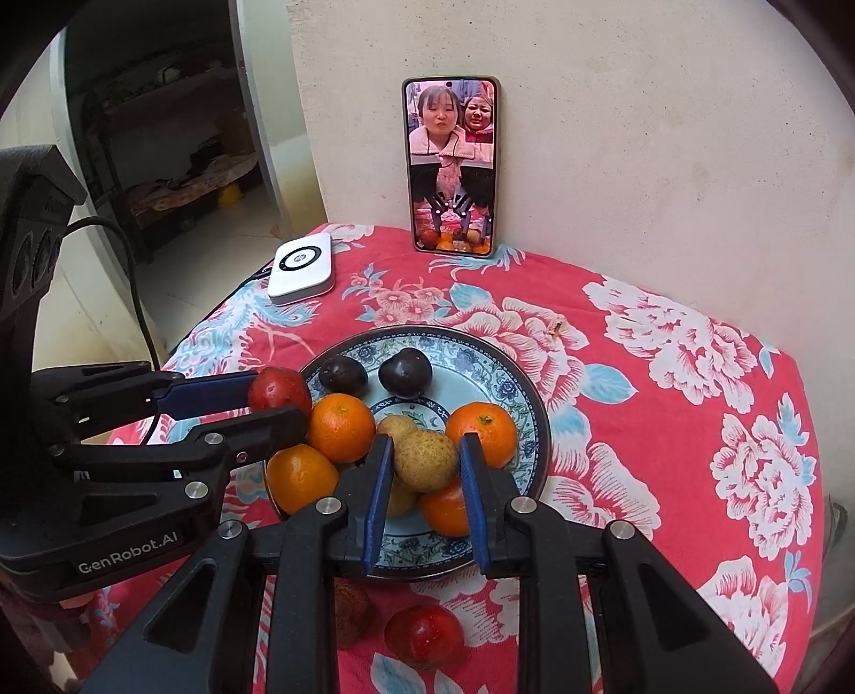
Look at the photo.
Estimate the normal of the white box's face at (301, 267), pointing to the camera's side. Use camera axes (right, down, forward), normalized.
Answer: [-0.08, -0.66, -0.75]
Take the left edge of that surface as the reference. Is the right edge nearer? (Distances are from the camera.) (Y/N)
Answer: Y
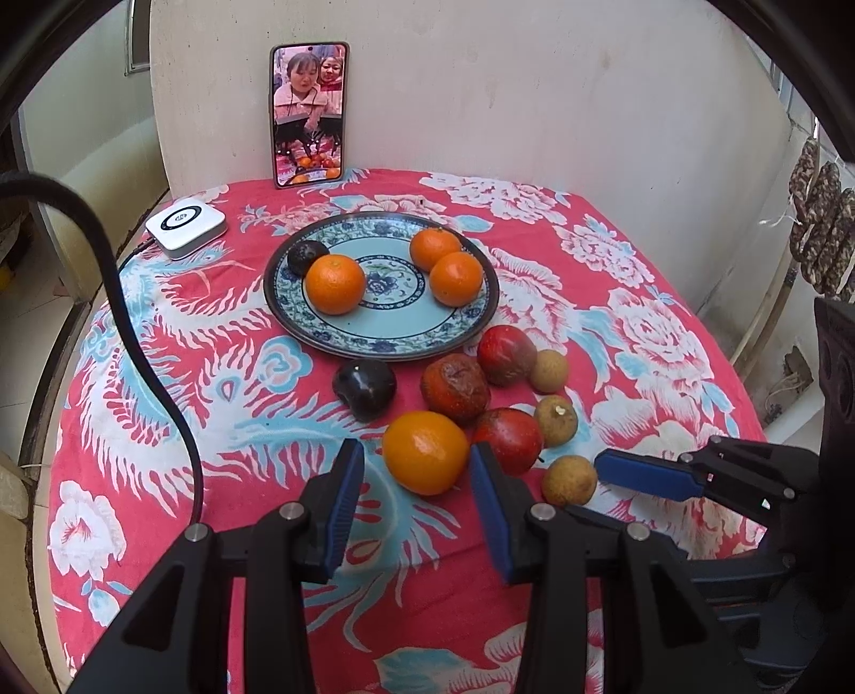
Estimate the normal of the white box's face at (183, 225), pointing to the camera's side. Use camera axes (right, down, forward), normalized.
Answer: [0.17, -0.59, -0.79]
